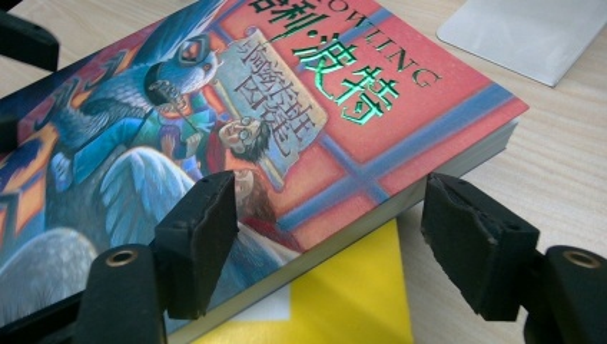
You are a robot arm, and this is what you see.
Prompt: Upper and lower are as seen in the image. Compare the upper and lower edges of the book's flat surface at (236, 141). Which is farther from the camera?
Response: the upper edge

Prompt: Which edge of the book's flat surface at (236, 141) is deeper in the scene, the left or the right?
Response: the left edge

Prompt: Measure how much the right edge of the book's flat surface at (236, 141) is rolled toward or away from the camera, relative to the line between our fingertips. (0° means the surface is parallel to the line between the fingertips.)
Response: 9 degrees toward the camera

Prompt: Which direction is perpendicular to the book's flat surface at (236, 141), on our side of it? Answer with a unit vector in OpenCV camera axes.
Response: x=-0.15, y=-0.46, z=-0.87

